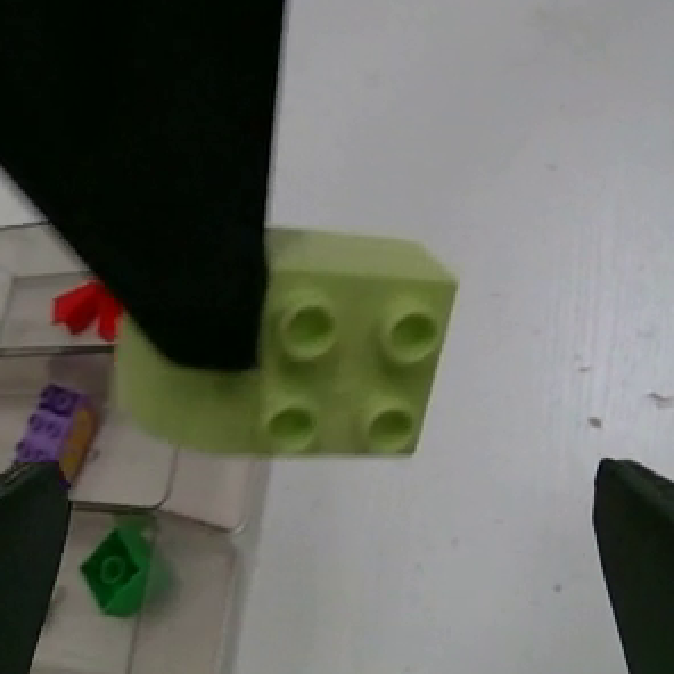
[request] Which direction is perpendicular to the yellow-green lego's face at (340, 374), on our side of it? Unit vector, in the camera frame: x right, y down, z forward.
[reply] [0.17, 0.36, -0.92]
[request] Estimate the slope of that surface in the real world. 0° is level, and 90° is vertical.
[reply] 59°.
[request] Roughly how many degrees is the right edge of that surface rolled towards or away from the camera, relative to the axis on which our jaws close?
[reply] 11° away from the camera.
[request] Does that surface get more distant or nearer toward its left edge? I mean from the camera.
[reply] Nearer.
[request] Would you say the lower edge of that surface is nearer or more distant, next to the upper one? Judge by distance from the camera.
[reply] More distant.
